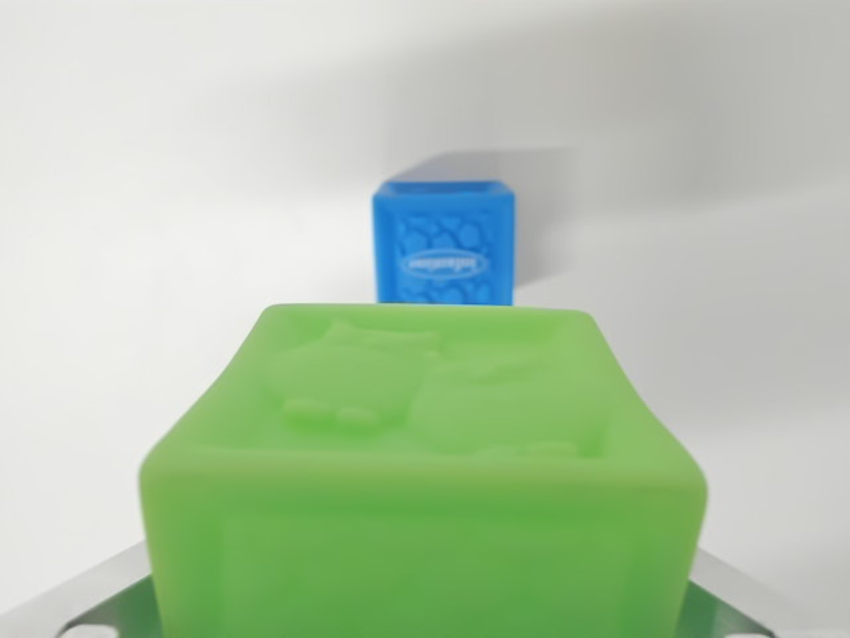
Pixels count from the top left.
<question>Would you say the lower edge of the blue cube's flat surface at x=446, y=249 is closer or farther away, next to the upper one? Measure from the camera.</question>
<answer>farther away</answer>
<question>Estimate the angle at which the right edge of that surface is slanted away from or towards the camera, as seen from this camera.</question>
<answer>0 degrees</answer>
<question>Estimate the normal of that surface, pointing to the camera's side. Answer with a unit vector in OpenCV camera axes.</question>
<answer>x=-0.04, y=0.29, z=-0.96</answer>
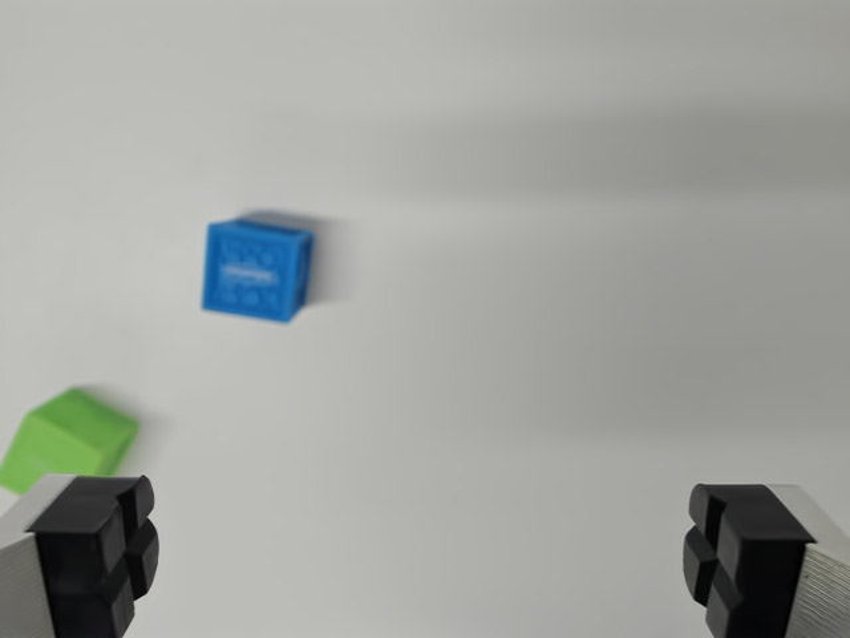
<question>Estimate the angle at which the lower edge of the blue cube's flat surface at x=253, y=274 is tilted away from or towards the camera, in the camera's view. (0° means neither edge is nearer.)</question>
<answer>away by 7 degrees</answer>
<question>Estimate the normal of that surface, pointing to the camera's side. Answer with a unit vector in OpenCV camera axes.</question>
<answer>x=-0.01, y=0.19, z=-0.98</answer>
